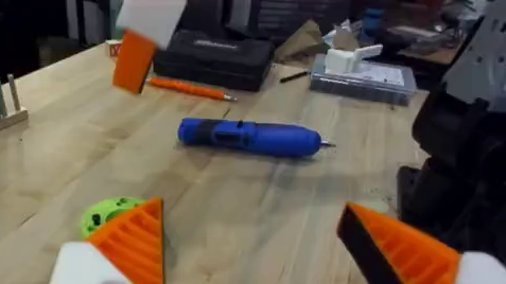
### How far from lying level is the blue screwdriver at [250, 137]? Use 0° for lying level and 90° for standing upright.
2 deg

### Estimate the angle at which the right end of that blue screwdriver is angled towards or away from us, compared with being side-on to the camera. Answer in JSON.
{"direction": "away", "degrees": 2}

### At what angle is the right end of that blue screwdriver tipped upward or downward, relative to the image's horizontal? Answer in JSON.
{"direction": "down", "degrees": 6}

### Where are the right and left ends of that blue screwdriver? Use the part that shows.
[328, 145] and [177, 129]

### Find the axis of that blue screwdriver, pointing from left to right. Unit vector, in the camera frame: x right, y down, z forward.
(0.99, 0.13, 0.04)

